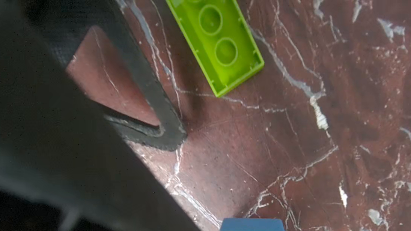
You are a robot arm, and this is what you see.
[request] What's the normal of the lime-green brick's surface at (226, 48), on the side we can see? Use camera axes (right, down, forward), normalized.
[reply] (-0.21, -0.07, -0.98)
